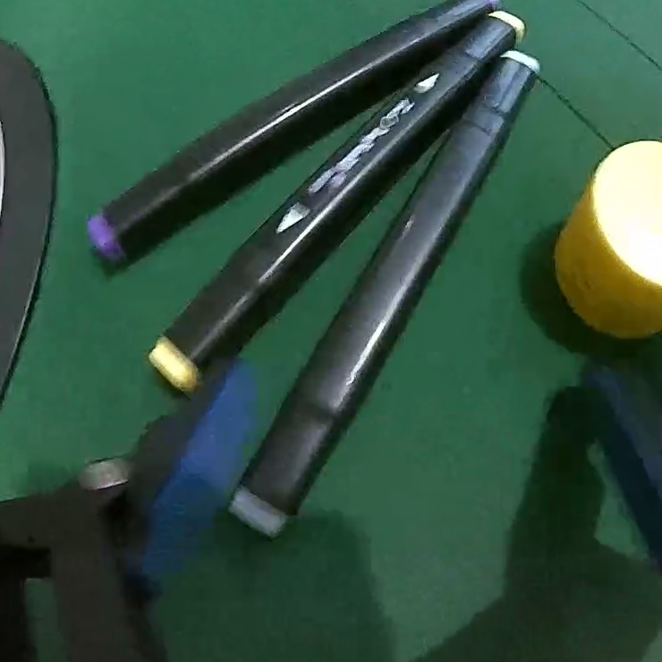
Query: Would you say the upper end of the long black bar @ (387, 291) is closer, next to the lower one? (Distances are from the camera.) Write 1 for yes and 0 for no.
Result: 0
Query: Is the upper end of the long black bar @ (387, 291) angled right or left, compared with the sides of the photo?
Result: Right.
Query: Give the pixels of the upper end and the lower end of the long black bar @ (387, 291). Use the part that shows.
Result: (523, 54) and (251, 526)
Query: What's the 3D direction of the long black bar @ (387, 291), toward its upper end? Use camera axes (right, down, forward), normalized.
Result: (0.50, -0.84, 0.22)
